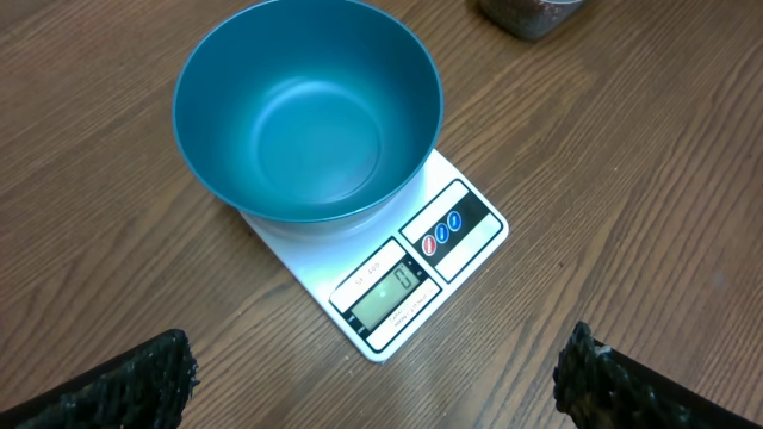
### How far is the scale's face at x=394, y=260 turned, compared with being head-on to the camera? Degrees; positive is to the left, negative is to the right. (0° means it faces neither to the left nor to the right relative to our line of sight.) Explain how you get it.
Normal (right, down, forward): [0.10, -0.27, -0.96]
Result: -8

